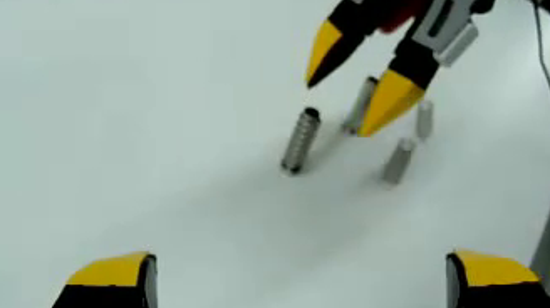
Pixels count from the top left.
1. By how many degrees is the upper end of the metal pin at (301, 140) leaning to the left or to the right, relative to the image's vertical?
To the right by 22 degrees.
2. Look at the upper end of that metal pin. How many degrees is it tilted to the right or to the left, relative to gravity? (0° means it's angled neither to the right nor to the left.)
To the right by 1 degree.
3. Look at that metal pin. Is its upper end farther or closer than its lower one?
Closer.
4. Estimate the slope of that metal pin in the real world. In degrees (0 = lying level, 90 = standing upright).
89 degrees.
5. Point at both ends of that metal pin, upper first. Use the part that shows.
(314, 108) and (288, 172)
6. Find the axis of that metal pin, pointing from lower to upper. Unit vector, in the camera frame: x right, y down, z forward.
(0.23, -0.66, -0.72)
